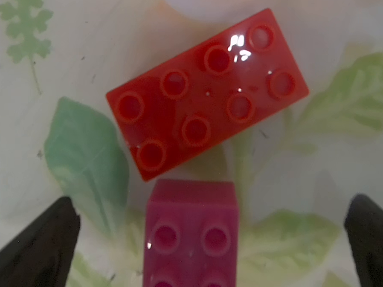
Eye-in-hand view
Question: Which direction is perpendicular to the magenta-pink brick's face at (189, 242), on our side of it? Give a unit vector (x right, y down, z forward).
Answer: (-0.04, 0.22, -0.98)

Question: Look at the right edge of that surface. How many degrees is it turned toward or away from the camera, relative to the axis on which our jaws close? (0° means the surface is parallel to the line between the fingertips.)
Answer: 2° away from the camera.

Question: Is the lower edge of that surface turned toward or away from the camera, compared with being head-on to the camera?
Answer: Away from the camera.

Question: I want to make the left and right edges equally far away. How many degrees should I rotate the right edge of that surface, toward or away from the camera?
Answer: Turn it 2° away from the camera.

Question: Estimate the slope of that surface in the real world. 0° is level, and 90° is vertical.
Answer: 4°.

